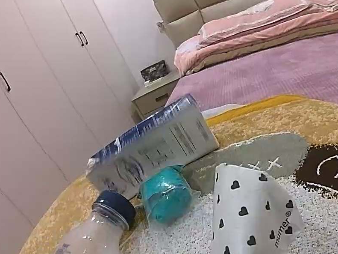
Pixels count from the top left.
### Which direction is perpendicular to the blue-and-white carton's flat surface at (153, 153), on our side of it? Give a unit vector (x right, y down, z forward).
x=0.09, y=0.36, z=-0.93

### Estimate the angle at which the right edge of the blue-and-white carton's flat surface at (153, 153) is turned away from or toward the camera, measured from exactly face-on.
3 degrees away from the camera

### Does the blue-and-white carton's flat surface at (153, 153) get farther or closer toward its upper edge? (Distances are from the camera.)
closer

